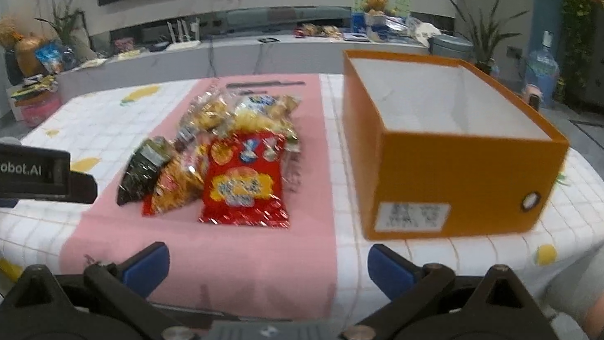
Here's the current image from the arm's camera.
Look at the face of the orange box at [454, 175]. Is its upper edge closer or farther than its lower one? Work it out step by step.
Normal (right, down, forward): x=-0.03, y=0.55, z=-0.83
Result: Closer.
